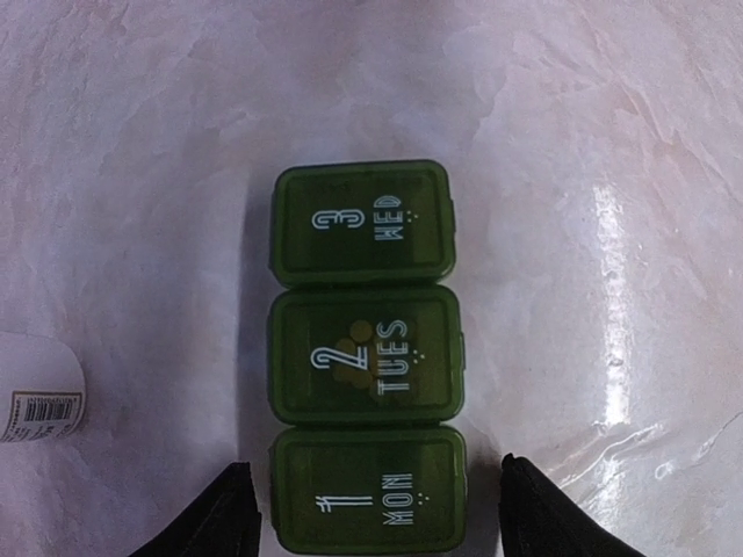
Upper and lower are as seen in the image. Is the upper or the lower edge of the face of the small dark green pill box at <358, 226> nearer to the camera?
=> the lower edge
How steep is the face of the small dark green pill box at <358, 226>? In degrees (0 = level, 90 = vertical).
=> 1 degree
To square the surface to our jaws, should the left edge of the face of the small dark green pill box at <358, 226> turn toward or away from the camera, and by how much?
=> turn it 2 degrees toward the camera
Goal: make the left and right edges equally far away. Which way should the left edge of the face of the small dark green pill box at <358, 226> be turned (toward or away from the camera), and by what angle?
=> turn it 5 degrees toward the camera
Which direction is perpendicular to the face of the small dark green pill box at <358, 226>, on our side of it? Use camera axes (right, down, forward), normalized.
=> [-0.05, -0.19, -0.98]
